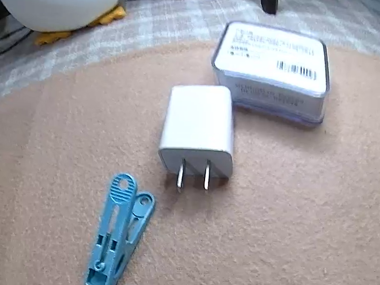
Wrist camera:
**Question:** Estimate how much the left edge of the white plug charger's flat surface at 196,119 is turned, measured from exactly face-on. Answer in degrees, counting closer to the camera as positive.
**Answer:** -11

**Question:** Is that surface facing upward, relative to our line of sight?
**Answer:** Yes

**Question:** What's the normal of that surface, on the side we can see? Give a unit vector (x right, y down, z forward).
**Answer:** x=-0.15, y=-0.63, z=-0.76

